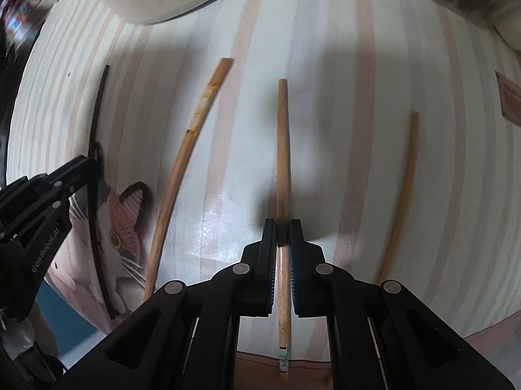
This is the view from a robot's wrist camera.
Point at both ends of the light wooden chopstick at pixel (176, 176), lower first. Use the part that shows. (148, 301) and (228, 57)
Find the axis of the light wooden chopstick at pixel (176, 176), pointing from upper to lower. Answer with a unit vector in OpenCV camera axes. [-0.38, 0.91, 0.18]
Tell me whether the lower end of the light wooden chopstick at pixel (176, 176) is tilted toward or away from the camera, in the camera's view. away
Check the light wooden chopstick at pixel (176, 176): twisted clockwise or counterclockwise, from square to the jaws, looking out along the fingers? clockwise
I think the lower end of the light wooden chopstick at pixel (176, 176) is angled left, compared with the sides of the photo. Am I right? yes
